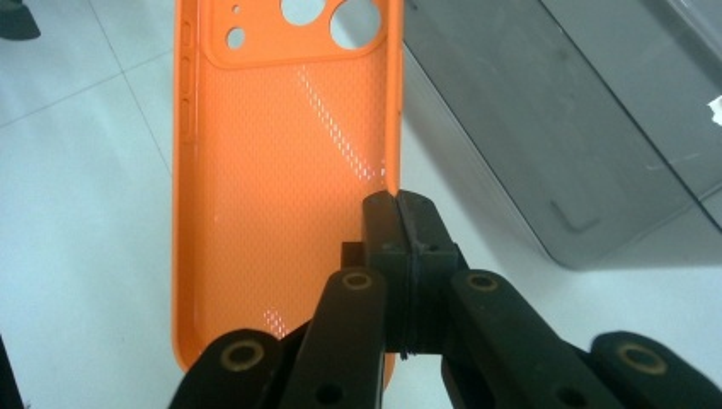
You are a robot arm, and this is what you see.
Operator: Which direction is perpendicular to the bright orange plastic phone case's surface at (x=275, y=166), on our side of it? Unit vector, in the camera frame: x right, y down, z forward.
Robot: (-0.20, 0.03, -0.98)
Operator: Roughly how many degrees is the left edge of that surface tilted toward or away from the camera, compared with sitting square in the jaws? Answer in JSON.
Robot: {"direction": "away", "degrees": 12}
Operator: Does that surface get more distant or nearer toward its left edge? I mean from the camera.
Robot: more distant
